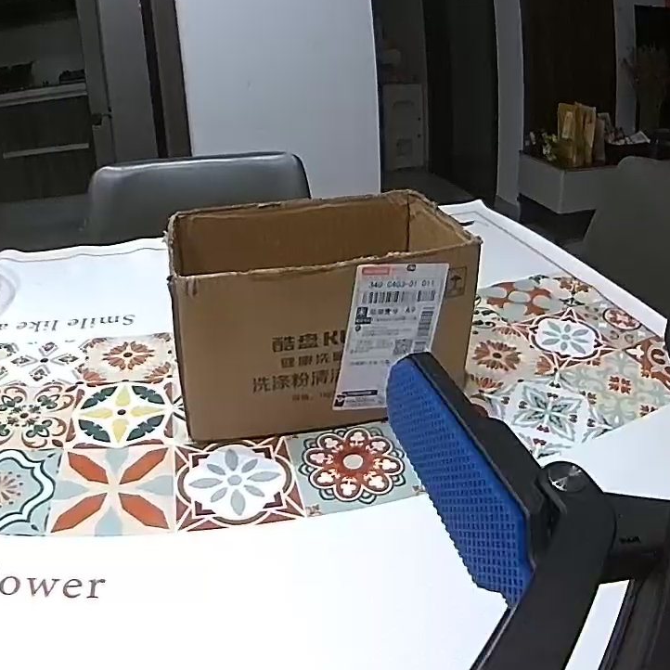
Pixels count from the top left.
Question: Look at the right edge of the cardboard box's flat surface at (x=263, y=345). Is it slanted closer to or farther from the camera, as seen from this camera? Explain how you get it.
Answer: Normal (right, down, forward): [0.25, 0.51, -0.83]
Result: Farther from the camera.

